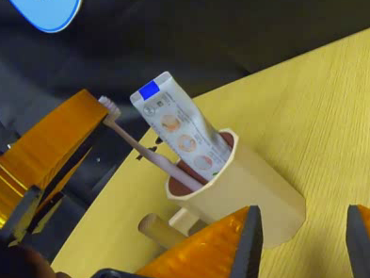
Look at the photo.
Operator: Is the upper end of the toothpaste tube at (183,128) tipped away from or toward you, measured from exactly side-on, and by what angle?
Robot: Toward me by 13 degrees
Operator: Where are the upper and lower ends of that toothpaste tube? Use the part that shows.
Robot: (146,83) and (222,170)
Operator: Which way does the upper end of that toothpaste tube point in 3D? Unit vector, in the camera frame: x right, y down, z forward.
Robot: [-0.60, -0.76, -0.25]
